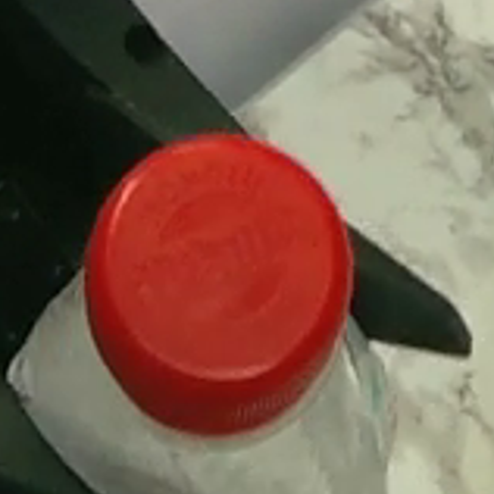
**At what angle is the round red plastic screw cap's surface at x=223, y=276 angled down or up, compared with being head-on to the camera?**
Up by 11 deg

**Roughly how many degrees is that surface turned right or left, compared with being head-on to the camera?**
Right by 6 deg

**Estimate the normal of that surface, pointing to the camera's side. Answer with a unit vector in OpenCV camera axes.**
x=0.12, y=-0.22, z=-0.97

